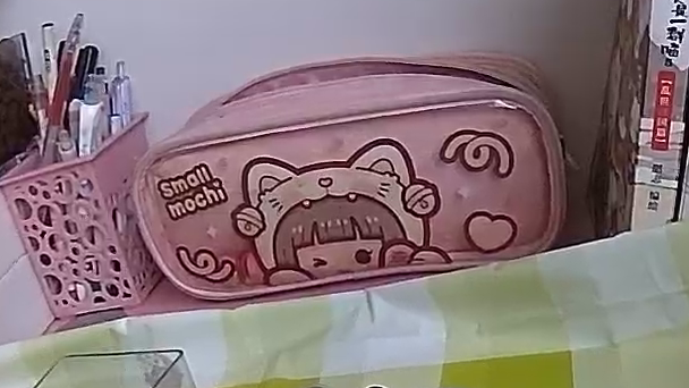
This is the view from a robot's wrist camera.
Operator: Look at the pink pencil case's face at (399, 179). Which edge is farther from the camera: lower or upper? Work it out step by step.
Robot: Normal (right, down, forward): x=-0.13, y=0.33, z=-0.94
Result: lower
